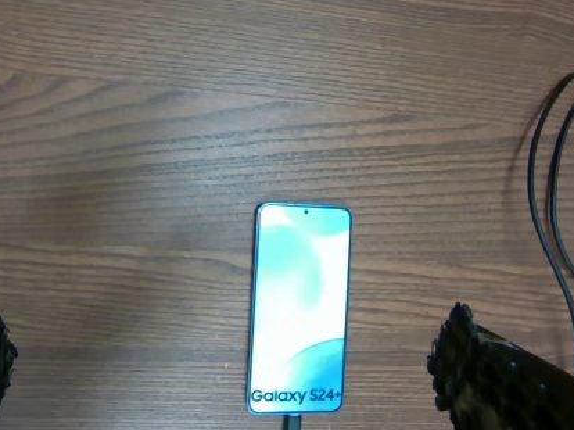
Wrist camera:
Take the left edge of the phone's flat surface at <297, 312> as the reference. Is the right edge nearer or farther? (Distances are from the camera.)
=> Farther.
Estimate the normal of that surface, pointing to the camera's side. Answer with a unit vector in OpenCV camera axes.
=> x=0.27, y=0.05, z=-0.96
